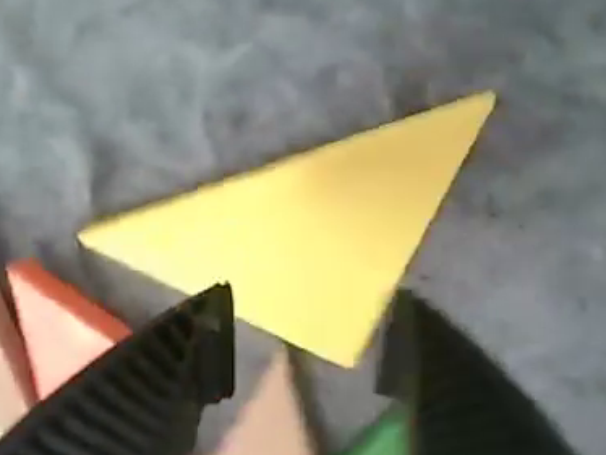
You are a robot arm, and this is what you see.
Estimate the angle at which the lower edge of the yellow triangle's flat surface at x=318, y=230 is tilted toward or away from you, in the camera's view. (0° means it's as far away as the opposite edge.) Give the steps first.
Normal (right, down, forward): x=-0.02, y=0.22, z=-0.98
Result: 13 degrees away from me

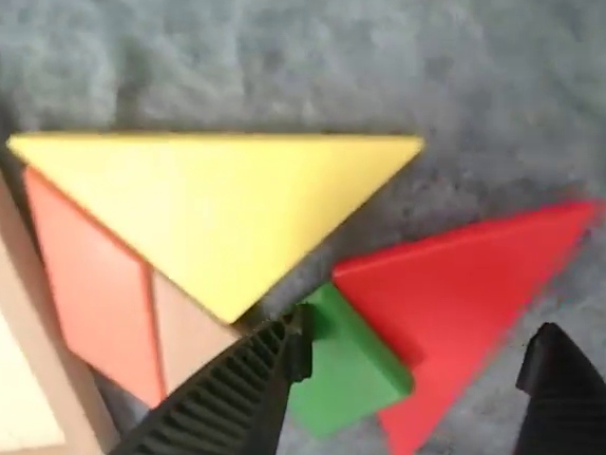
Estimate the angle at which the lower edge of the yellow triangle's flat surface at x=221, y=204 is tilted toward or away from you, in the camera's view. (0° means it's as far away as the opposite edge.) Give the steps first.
Normal (right, down, forward): x=-0.08, y=0.35, z=-0.94
Result: 18 degrees away from me

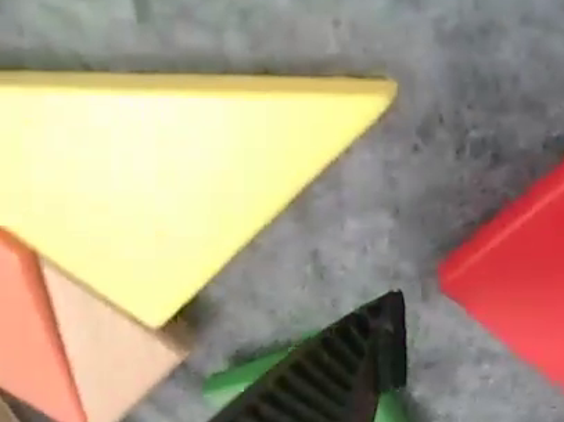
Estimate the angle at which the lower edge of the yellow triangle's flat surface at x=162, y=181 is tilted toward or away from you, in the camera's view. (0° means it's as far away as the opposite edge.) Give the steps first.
Normal (right, down, forward): x=-0.24, y=0.50, z=-0.83
Result: 30 degrees away from me

